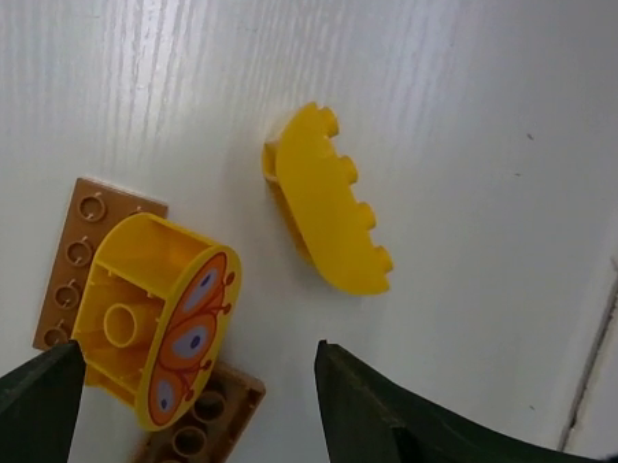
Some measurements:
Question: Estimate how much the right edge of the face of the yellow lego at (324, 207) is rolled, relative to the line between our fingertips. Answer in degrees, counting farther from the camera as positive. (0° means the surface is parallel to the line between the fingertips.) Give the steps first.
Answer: Normal (right, down, forward): [0.24, 0.12, -0.96]
Line between the fingertips: [0.99, 0.00, 0.16]
Result: 5

